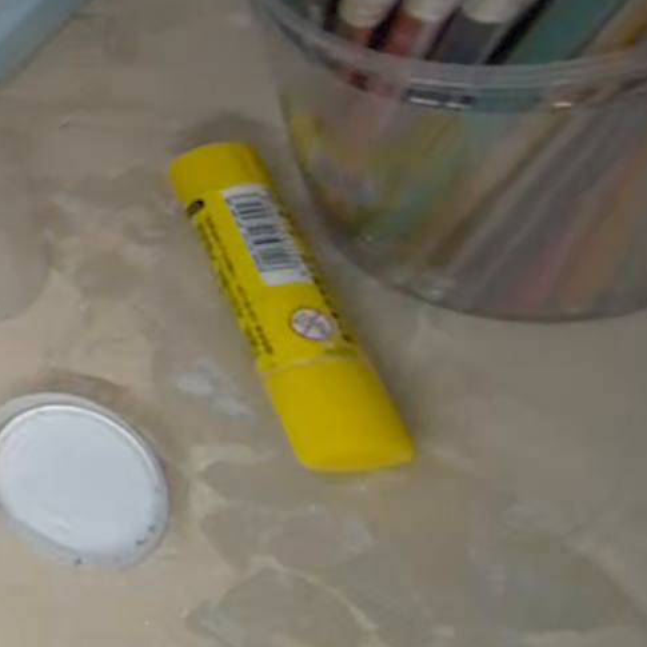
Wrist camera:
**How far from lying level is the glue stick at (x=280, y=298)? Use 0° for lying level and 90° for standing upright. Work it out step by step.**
Ends: upper (x=206, y=146); lower (x=364, y=470)
Axis, lower to upper (right, down, forward): x=-0.30, y=-0.92, z=0.26
Up: x=-0.06, y=-0.30, z=-0.95
Result: 3°

